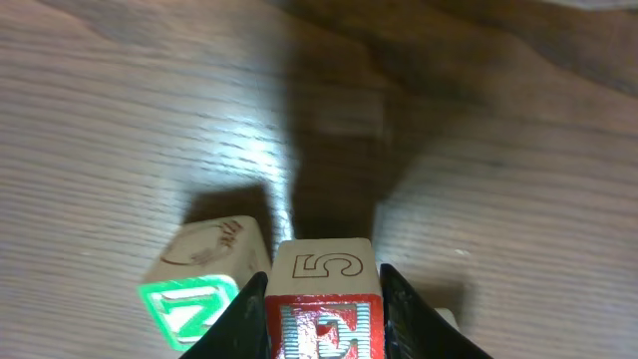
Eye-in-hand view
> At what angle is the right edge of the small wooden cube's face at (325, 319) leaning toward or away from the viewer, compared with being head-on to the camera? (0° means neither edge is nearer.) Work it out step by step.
Normal (right, down, forward): (-0.02, 0.19, -0.98)
Result: 0 deg
